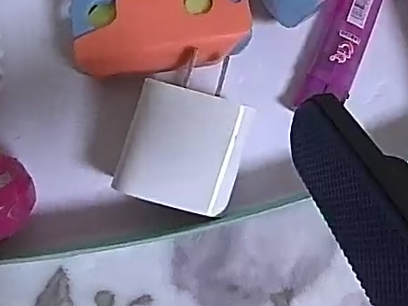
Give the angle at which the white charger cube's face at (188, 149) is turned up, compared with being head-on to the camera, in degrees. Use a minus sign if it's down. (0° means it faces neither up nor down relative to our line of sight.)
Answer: -3
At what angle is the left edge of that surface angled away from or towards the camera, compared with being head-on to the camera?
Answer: Towards the camera by 4 degrees
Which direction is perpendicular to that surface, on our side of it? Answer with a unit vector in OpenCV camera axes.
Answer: x=0.09, y=0.05, z=-0.99
